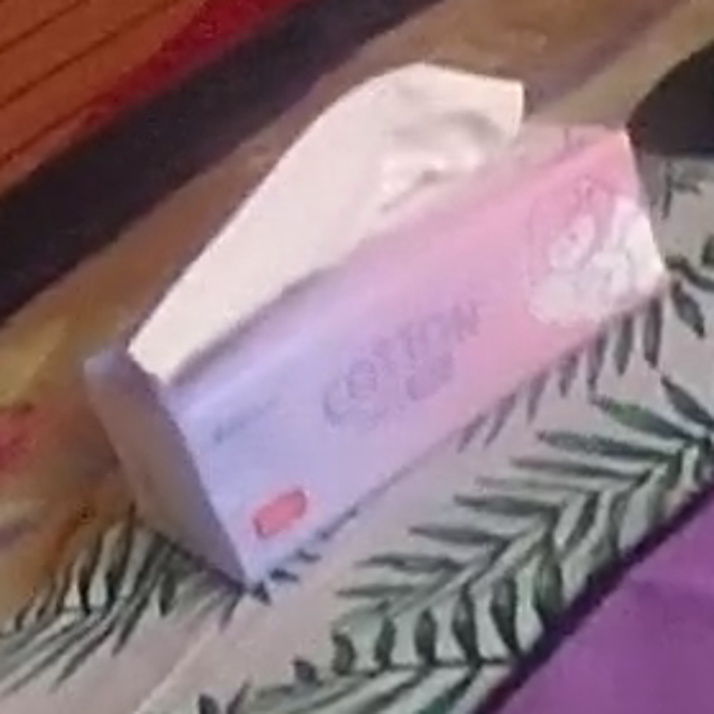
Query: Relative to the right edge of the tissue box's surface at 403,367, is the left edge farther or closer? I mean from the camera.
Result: Closer.
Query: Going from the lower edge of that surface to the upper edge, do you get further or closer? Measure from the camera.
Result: Closer.
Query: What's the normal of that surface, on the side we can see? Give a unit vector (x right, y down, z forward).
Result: [0.42, 0.13, -0.90]
